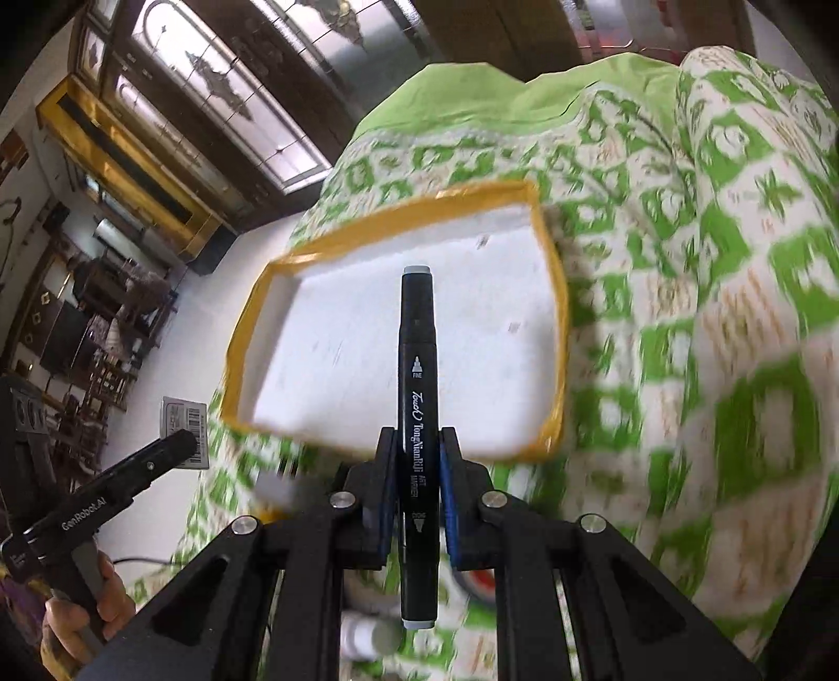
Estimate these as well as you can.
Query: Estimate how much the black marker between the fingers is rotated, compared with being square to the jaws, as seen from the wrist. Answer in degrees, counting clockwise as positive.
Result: 0
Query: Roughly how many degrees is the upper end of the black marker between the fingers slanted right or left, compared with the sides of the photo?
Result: 0°.
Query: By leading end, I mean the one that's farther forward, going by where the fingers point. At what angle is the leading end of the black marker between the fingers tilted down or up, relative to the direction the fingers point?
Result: Up by 55°.
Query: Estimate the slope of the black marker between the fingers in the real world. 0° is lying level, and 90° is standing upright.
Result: 6°.
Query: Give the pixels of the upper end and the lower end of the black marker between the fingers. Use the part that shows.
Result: (418, 266) and (418, 628)
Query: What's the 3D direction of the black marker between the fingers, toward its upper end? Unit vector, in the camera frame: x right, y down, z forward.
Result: (0.00, -0.92, 0.39)
